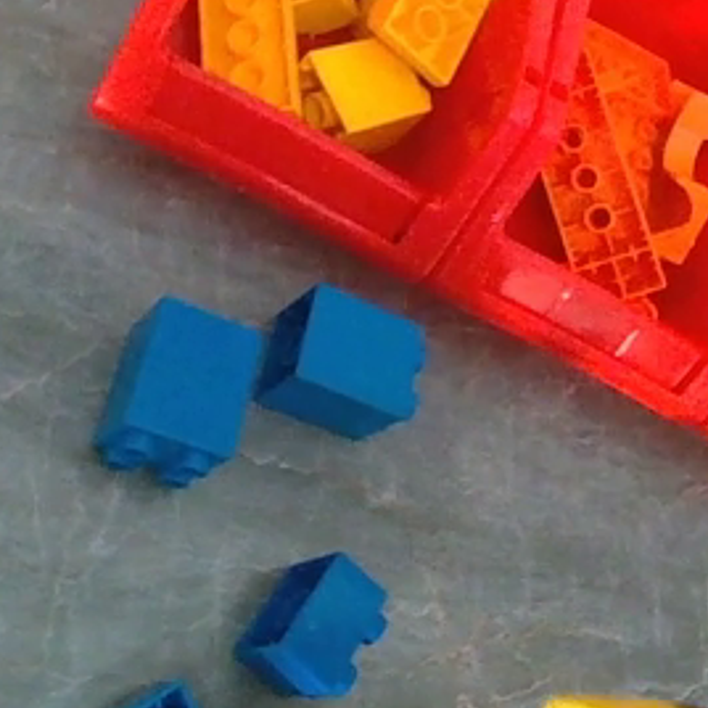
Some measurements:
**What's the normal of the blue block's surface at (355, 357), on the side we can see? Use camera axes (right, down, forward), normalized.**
(0.47, -0.27, -0.84)

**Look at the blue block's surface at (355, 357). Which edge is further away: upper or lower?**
the upper edge

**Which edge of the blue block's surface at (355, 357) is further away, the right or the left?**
the right edge

